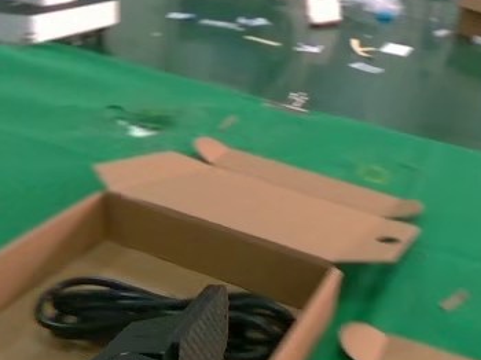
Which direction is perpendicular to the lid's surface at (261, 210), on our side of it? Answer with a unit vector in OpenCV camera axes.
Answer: (0.18, -0.95, -0.25)
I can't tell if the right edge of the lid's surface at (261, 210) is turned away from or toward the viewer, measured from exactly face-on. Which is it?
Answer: Away.
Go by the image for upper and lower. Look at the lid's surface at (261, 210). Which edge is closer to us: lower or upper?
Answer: Lower.
